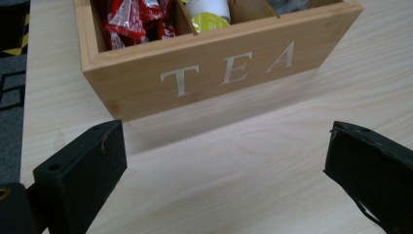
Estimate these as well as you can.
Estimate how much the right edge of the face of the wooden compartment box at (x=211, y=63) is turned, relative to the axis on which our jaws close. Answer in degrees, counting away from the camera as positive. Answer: 20
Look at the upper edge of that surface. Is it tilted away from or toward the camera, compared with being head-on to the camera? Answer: Toward
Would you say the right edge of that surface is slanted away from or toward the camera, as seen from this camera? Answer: Away
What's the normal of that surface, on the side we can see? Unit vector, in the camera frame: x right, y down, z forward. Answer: (0.35, 0.82, -0.45)
